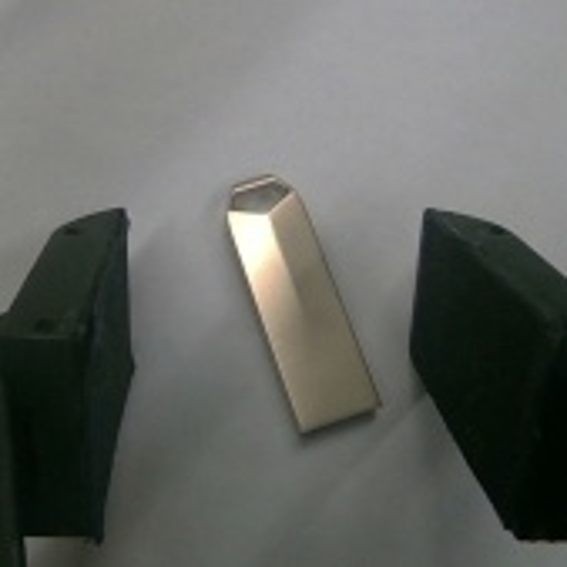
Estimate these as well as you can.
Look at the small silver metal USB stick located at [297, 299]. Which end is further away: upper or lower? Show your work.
Ends: upper [253, 180]; lower [341, 423]
Axis, lower to upper (right, down, forward): x=-0.33, y=-0.92, z=0.21
Result: The upper end.
